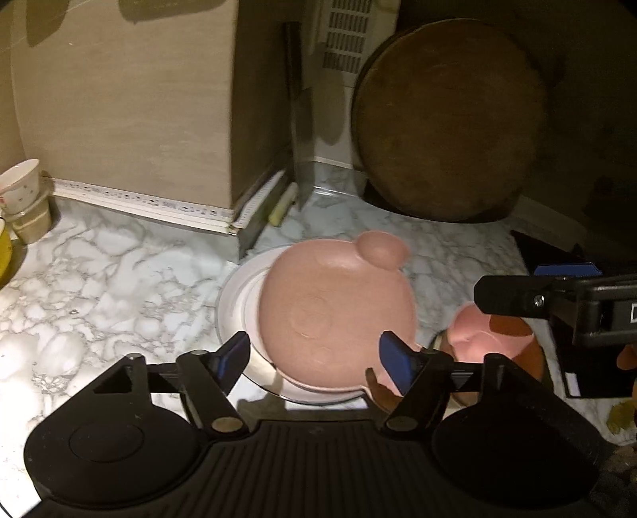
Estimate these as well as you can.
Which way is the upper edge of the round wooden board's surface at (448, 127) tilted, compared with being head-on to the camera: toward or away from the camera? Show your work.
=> Normal (right, down, forward): x=0.04, y=0.71, z=-0.70
Result: Toward the camera
